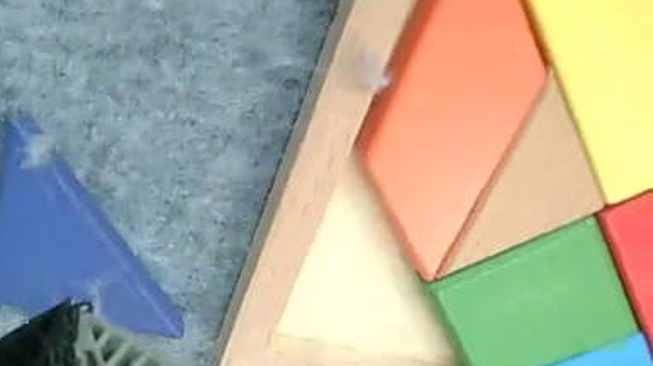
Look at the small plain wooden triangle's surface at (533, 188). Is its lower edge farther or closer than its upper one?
Farther
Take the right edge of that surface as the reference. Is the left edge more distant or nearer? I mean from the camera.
Nearer
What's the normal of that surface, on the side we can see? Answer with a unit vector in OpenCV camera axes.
x=0.19, y=0.45, z=-0.87
